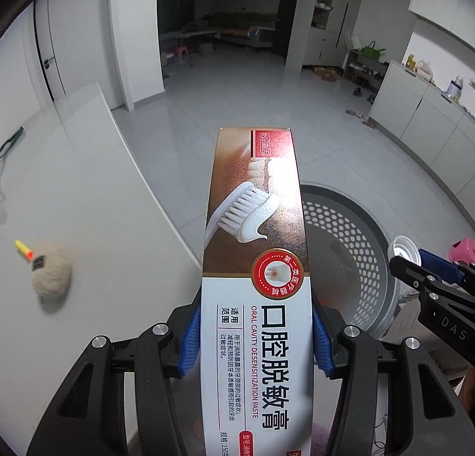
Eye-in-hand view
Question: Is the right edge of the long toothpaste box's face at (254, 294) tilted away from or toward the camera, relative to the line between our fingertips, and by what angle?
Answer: 0°

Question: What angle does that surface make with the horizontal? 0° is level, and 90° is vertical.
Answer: 9°

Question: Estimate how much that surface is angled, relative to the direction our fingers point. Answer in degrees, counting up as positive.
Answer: 38

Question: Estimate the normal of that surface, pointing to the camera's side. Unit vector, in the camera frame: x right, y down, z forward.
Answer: (-0.07, -0.42, -0.91)

